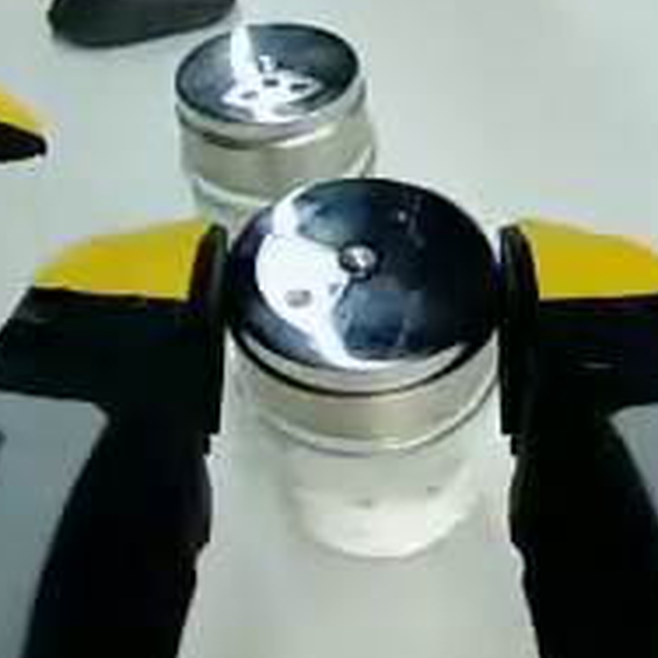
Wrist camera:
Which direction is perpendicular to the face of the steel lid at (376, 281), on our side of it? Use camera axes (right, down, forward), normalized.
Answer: (0.02, -0.62, -0.79)
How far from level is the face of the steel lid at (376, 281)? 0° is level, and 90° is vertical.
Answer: 6°
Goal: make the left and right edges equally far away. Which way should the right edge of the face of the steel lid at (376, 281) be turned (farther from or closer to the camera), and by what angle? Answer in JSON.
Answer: {"turn": "closer", "degrees": 4}
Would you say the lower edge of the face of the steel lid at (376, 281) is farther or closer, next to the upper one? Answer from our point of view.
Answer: closer
